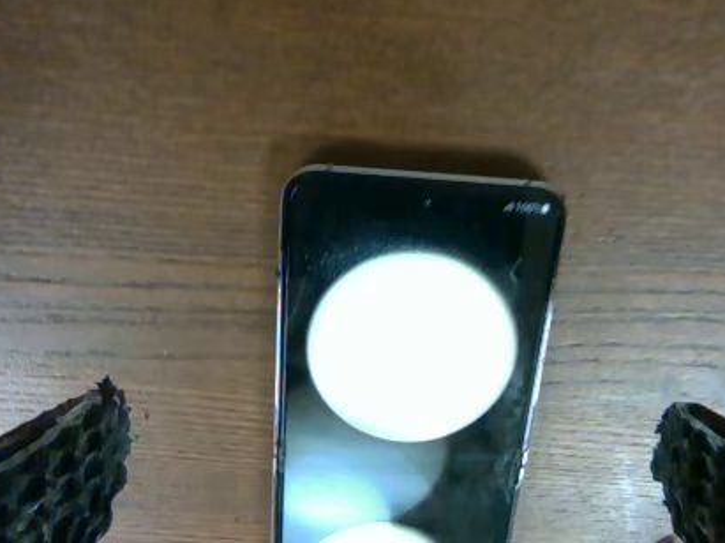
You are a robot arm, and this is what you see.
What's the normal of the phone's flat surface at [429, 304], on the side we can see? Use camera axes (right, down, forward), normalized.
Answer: [-0.01, 0.34, -0.94]
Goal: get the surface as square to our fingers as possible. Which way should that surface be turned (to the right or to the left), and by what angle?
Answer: turn it left by 3 degrees
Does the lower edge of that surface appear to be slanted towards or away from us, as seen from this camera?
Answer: away
